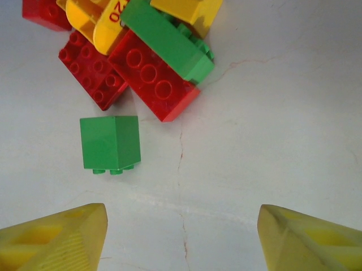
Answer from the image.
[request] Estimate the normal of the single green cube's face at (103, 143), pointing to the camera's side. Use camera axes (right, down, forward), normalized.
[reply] x=-0.34, y=0.07, z=-0.94
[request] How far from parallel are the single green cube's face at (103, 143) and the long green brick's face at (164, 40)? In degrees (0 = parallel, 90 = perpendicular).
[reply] 2 degrees
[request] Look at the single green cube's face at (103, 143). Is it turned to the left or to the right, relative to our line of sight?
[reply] to the left
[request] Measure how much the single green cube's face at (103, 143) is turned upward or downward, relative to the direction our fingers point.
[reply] upward by 22 degrees
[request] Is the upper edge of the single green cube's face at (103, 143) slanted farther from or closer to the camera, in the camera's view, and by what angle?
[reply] closer to the camera by 8 degrees
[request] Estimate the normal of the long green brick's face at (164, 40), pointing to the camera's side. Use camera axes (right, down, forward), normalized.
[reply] x=-0.32, y=0.08, z=-0.94
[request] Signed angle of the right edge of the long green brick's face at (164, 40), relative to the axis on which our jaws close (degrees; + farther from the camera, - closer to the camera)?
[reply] -18
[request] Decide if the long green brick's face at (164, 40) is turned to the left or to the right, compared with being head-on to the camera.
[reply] to the left
